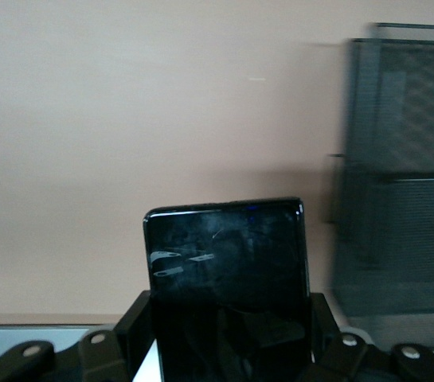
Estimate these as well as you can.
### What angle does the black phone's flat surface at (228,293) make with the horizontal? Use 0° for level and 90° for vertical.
10°

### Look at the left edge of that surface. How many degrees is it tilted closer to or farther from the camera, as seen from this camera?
farther from the camera by 5°

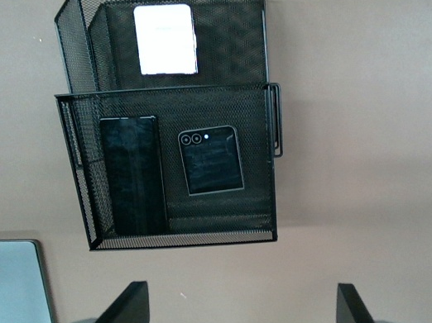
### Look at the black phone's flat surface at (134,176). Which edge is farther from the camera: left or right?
the left edge

